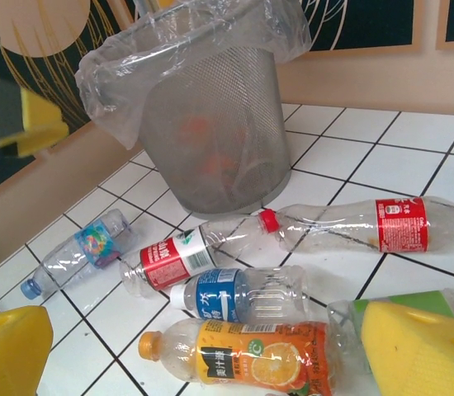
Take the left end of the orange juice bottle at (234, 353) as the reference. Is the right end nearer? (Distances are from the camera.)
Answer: yes
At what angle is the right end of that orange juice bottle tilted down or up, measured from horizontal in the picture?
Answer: down by 4°
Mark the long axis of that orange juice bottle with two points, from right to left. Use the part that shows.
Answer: (336, 361) and (138, 346)
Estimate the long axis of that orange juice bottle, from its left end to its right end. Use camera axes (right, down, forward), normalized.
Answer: (0.92, -0.14, -0.37)
